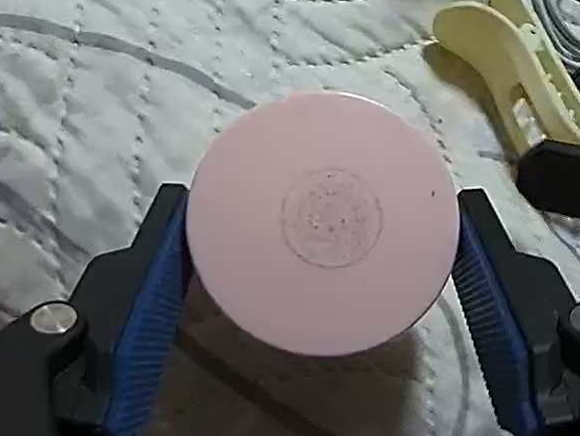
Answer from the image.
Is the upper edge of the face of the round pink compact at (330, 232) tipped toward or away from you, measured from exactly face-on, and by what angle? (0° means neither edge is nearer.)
7° away

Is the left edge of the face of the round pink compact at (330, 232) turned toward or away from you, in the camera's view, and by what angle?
6° toward

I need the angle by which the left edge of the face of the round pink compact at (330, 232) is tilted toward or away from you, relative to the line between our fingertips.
3° toward

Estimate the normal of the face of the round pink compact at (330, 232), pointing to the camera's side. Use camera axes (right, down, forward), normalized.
(0.03, -0.15, -0.99)

